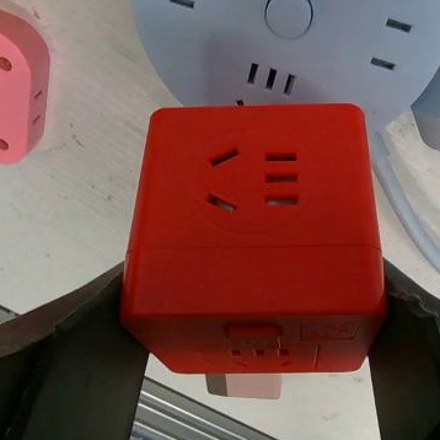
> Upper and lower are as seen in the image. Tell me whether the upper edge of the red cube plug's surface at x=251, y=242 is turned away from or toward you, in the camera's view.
Away
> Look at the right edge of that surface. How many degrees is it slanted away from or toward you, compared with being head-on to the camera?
Toward by 5°
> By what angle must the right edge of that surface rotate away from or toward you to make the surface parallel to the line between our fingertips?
Turn it away from me by 1°
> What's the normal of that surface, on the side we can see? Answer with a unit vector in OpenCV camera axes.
(-0.13, -0.47, -0.87)
